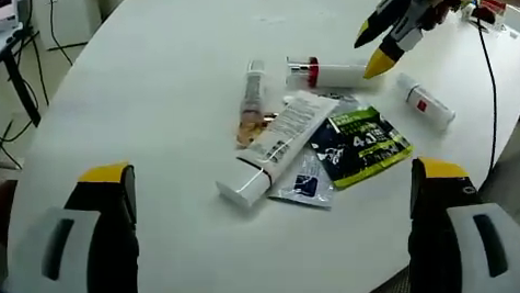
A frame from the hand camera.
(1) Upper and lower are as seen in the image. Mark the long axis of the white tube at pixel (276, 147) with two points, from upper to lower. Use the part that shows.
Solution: (323, 90) and (227, 200)
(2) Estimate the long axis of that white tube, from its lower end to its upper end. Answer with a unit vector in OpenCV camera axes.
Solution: x=0.57, y=-0.61, z=0.55
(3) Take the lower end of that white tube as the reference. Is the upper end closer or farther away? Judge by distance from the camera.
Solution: Farther away.
